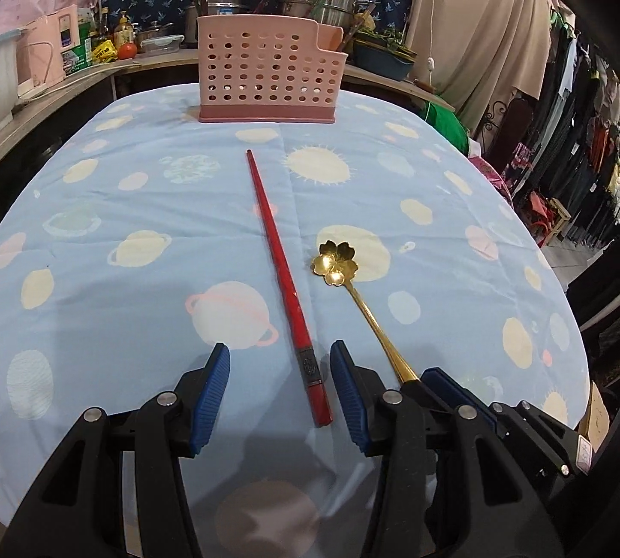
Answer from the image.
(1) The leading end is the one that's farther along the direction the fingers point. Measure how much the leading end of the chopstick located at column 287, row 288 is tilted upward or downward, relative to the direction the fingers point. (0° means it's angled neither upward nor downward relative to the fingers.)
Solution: upward by 40°
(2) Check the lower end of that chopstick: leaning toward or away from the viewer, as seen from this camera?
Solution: toward the viewer
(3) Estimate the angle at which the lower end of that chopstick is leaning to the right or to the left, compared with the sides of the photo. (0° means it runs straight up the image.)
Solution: to the right by 16°
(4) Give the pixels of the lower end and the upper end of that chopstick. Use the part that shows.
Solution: column 325, row 426 and column 247, row 150
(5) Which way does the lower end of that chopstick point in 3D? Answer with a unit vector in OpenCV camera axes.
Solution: x=0.28, y=0.81, z=-0.52
